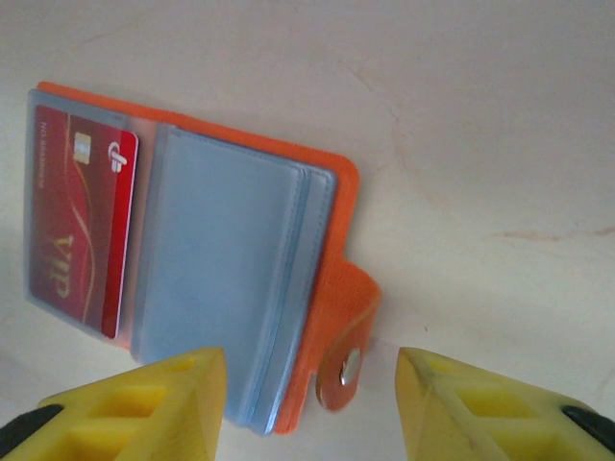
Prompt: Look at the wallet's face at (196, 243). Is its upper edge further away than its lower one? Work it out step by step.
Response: Normal (right, down, forward): [-0.32, 0.17, -0.93]
Result: no

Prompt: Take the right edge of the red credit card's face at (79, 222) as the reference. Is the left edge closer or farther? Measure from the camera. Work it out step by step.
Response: Normal (right, down, forward): [-0.37, 0.19, -0.91]
Result: farther

